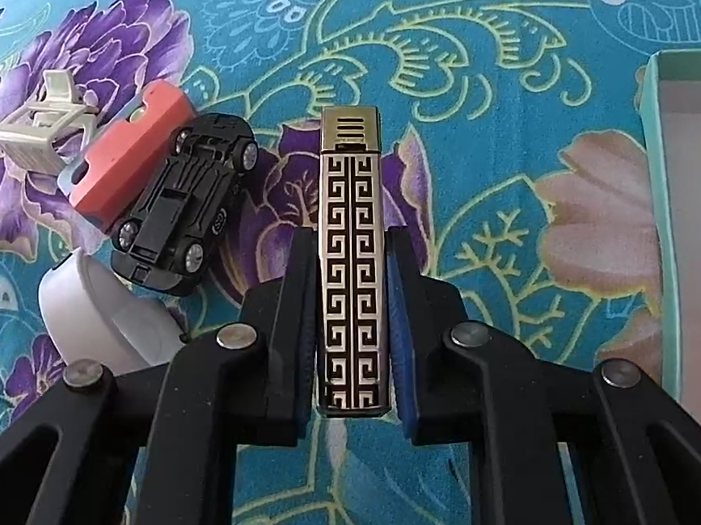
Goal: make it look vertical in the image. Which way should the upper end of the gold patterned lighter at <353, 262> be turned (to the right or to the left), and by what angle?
turn it to the right by 1 degree
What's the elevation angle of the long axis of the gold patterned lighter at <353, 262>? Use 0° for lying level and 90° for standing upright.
3 degrees
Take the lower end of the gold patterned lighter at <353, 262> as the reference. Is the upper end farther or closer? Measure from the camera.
farther
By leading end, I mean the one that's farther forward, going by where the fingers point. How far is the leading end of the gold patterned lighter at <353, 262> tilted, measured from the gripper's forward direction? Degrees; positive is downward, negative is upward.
-39
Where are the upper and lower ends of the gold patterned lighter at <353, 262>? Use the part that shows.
<349, 106> and <356, 417>
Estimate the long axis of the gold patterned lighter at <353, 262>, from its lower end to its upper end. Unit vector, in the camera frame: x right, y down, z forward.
x=-0.02, y=-0.95, z=0.32
